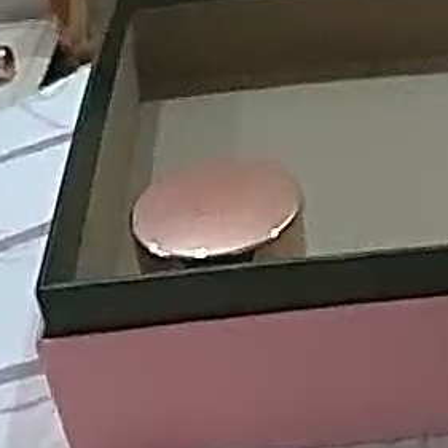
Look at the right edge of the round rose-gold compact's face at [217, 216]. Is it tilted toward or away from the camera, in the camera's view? toward
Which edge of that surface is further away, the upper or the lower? upper
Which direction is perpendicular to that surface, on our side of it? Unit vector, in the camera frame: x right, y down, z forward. (-0.13, -0.81, -0.57)
